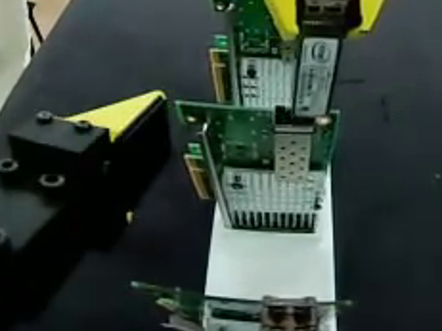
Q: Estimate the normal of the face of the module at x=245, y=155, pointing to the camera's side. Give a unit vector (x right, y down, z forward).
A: [-0.14, 0.82, -0.55]
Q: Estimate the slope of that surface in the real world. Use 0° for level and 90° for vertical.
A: 84 deg
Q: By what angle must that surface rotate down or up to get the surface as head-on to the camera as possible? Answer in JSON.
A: {"turn": "up", "degrees": 54}
